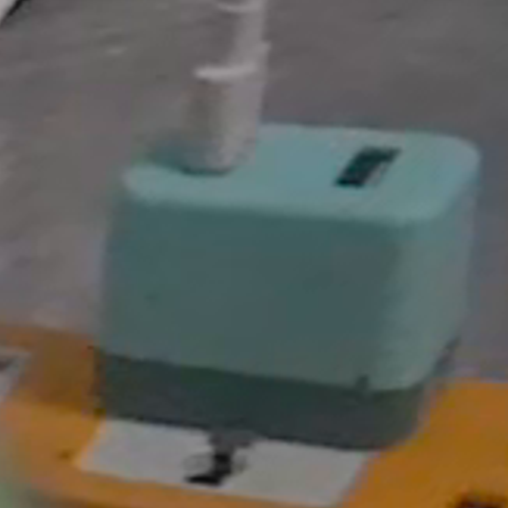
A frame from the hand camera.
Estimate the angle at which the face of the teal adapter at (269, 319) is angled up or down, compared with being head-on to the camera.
30 degrees down

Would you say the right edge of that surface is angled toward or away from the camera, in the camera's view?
Toward the camera

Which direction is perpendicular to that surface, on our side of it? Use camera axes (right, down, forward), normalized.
x=-0.30, y=0.46, z=-0.84

